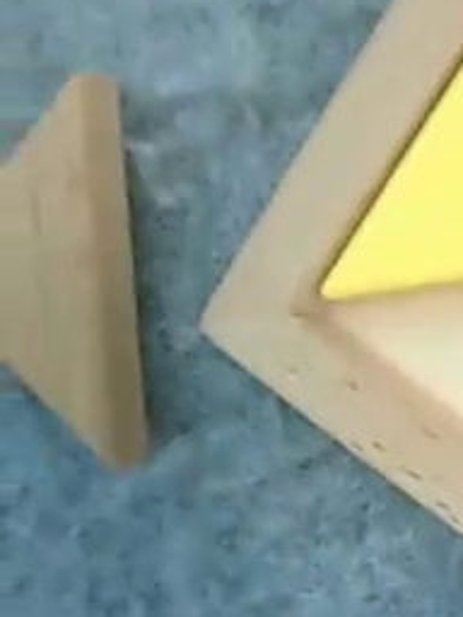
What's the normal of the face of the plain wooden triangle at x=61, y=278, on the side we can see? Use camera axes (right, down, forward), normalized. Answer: (-0.53, 0.01, -0.85)
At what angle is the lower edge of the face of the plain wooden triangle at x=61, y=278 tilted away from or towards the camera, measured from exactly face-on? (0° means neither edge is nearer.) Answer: 0°
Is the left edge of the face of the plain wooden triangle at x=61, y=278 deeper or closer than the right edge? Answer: deeper
